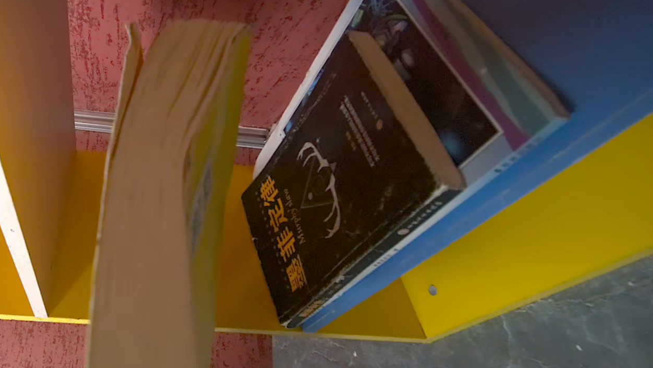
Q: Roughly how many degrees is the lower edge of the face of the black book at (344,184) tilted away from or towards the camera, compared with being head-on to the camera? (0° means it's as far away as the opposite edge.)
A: 6 degrees towards.
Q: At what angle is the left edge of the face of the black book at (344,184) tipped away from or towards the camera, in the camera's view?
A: 55 degrees away.
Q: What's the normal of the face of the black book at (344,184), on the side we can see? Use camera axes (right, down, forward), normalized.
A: x=-0.84, y=-0.06, z=-0.54
